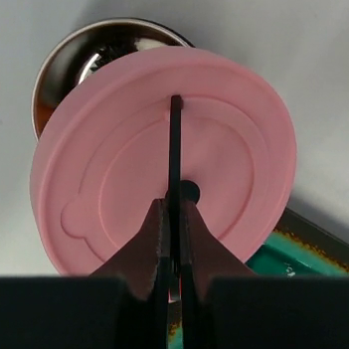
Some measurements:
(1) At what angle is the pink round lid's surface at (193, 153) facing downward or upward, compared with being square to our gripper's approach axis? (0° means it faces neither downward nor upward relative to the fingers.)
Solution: 24° up
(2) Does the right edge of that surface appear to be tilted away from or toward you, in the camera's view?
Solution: Away
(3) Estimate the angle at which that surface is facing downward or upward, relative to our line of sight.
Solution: 26° down
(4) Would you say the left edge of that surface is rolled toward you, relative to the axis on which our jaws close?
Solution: Yep
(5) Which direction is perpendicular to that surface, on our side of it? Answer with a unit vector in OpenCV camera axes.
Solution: [0.24, 0.46, -0.85]
